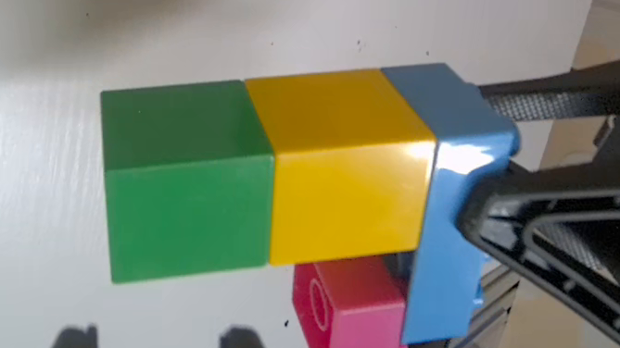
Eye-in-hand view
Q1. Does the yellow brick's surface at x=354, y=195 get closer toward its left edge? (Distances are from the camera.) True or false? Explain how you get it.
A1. Normal (right, down, forward): [0.38, 0.56, -0.74]
Result: True

